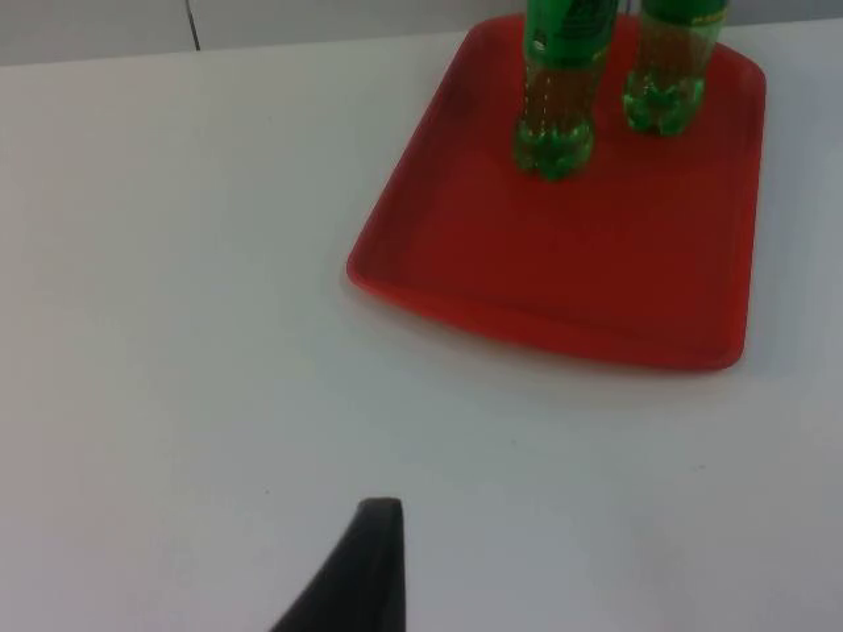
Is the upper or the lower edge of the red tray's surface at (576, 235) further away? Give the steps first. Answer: Normal (right, down, forward): x=0.00, y=-0.65, z=-0.76
Result: The upper edge.
